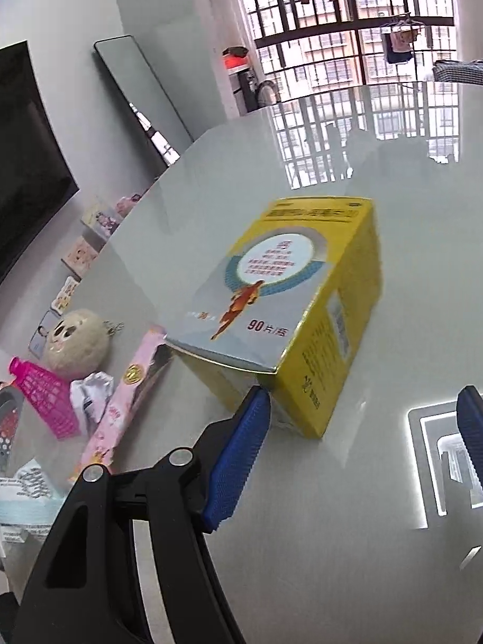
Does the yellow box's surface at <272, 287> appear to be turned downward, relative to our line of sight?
no
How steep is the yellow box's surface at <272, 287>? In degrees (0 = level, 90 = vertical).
2°
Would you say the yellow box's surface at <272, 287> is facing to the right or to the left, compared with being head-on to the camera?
to the left
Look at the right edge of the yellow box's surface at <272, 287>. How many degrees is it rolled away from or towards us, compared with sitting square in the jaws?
6° towards us
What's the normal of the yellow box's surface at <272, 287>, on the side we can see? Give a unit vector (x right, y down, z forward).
[-0.37, -0.63, -0.68]
